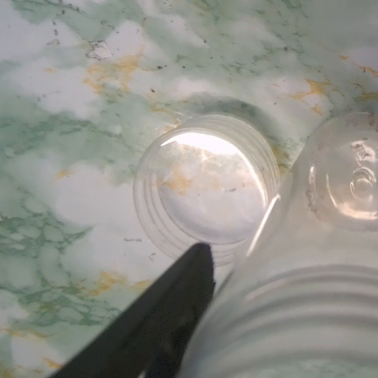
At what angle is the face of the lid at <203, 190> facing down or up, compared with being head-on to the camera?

27 deg down.

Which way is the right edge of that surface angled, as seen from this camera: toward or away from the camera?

Toward the camera.

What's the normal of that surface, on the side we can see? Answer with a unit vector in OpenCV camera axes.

[-0.43, 0.40, -0.81]

